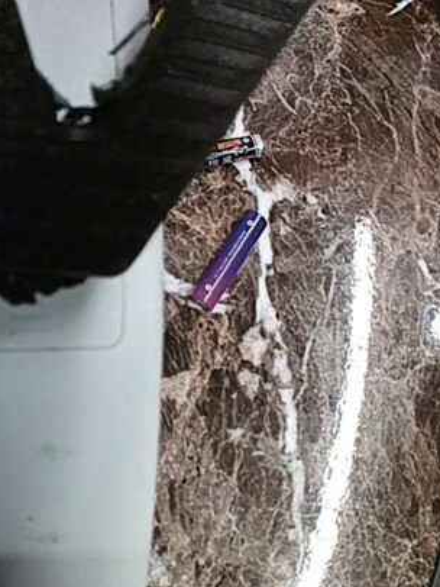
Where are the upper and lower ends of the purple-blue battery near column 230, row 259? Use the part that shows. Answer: column 259, row 213 and column 200, row 305
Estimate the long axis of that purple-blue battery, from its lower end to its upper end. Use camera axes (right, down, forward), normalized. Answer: x=0.54, y=-0.80, z=0.24
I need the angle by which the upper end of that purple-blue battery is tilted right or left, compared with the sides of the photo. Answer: Right by 33°.
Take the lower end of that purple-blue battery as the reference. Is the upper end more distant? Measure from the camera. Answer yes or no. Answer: Yes.
